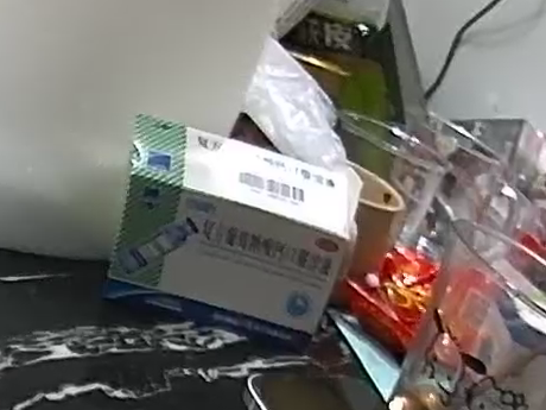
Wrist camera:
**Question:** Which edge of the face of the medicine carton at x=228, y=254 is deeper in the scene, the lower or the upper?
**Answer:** the lower edge

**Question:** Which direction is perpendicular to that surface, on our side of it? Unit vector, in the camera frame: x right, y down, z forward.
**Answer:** (0.16, 0.36, -0.92)

